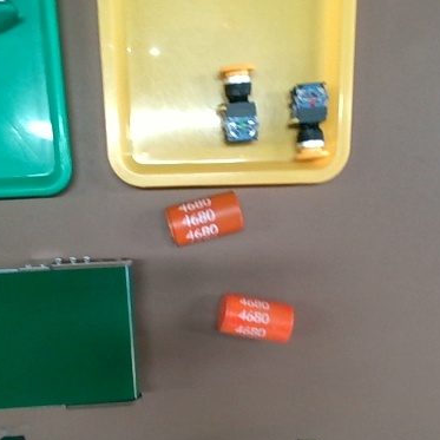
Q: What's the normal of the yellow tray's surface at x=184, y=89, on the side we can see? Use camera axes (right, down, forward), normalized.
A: [0.13, 0.08, -0.99]
